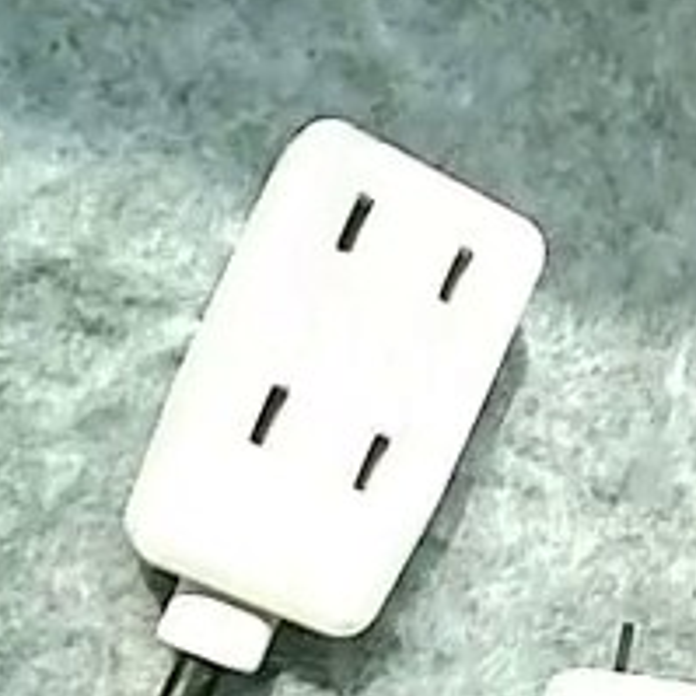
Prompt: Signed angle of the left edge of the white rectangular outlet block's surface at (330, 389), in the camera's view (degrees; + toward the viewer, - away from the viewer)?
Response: 10

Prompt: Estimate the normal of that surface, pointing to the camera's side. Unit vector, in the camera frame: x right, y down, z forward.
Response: x=0.18, y=-0.02, z=-0.98

